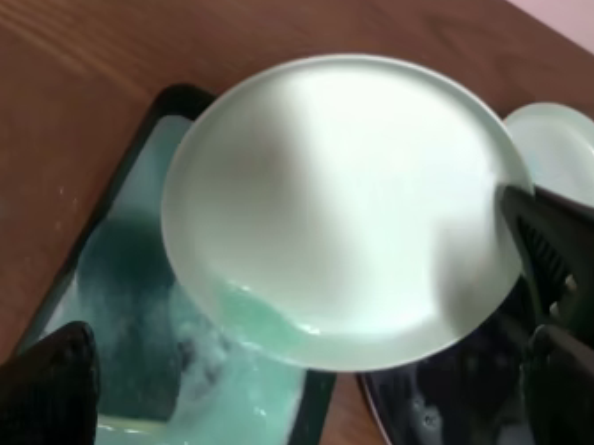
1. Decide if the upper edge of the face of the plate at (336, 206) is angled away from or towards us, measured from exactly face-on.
Towards
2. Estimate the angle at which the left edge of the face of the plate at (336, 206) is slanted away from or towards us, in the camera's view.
Towards by 4°
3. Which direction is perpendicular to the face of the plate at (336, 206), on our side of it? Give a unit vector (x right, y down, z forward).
(0.00, 0.42, -0.91)
